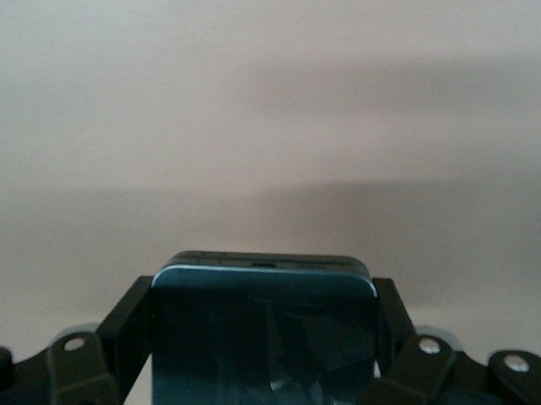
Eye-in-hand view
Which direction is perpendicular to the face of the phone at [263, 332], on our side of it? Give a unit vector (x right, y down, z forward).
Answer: [-0.11, 0.22, -0.97]
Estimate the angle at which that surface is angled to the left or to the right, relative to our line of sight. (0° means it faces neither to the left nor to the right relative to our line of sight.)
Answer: 8° left
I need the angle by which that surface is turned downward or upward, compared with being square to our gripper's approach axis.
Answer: 3° up
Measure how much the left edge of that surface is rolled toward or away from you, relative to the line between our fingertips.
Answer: 4° away
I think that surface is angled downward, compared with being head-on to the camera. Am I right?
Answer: Yes
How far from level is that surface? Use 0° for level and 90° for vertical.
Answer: 10°
